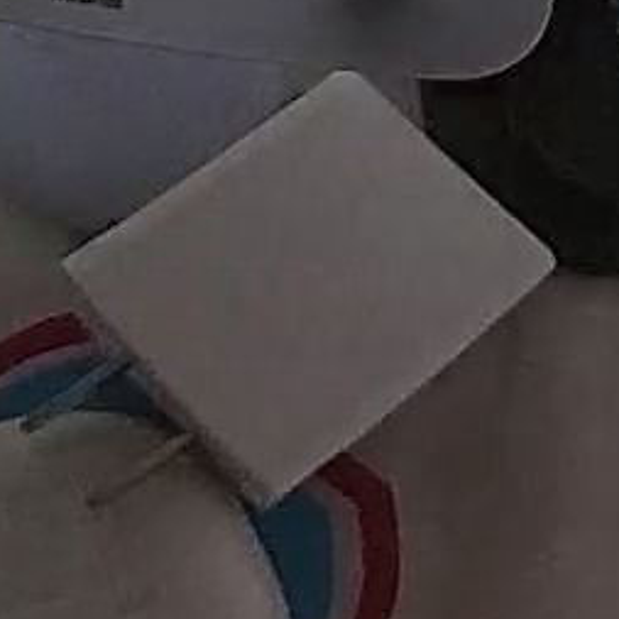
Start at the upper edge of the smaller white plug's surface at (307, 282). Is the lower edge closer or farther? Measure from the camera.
Closer
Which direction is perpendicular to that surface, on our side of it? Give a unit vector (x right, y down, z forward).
x=0.14, y=-0.20, z=-0.97
